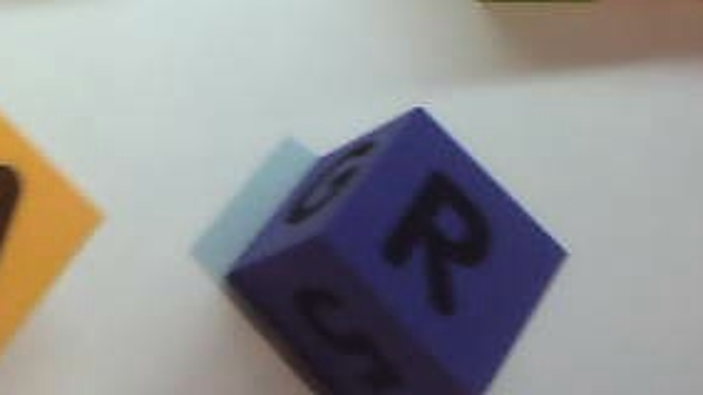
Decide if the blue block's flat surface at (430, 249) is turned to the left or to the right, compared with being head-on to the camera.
To the right.
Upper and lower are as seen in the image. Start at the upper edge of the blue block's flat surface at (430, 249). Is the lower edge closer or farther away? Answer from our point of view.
Closer.
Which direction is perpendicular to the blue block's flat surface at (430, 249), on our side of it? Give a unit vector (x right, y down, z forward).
[0.53, -0.27, -0.81]
